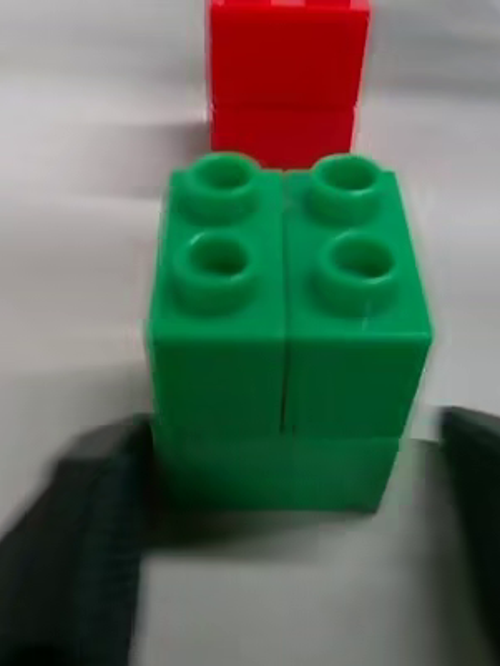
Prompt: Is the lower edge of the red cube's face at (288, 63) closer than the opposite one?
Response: No

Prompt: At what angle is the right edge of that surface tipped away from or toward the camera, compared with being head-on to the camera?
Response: 5 deg away from the camera

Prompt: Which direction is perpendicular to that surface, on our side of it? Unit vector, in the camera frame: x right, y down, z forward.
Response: (0.04, 0.65, -0.76)

